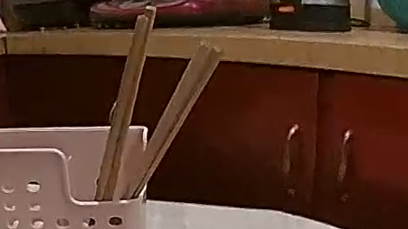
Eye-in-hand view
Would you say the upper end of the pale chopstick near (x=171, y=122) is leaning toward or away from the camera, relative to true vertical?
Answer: toward the camera
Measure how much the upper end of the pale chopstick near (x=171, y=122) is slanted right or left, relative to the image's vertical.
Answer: 27 degrees right
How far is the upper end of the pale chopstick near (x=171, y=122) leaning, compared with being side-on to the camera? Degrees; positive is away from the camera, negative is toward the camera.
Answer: -35
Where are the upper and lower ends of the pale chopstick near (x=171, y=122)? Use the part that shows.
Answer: (x=210, y=46) and (x=131, y=199)
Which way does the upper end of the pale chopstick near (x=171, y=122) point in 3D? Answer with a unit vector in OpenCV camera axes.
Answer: (0.41, -0.74, -0.53)
